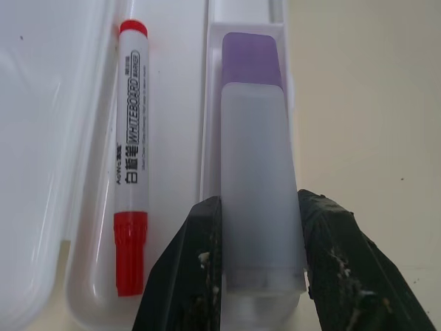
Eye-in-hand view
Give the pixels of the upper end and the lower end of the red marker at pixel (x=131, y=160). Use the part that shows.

(x=136, y=20) and (x=129, y=296)

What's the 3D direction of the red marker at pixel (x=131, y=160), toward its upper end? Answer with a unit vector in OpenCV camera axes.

(-0.05, -0.95, 0.29)

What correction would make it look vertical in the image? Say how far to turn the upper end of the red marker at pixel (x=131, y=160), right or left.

Turn it left by 1°

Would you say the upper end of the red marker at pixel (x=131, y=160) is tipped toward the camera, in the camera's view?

No

